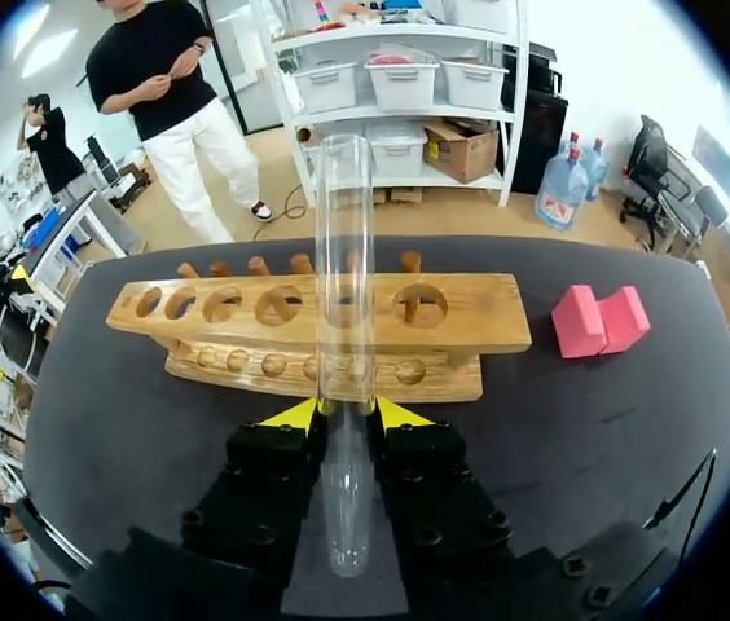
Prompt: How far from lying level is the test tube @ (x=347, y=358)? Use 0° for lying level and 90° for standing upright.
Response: 28 deg

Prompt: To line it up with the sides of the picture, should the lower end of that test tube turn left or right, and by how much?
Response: 0 deg

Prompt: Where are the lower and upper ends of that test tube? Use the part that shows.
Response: (x=350, y=576) and (x=347, y=135)

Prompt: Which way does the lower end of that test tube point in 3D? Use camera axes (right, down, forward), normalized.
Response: (0.01, 1.00, -0.06)

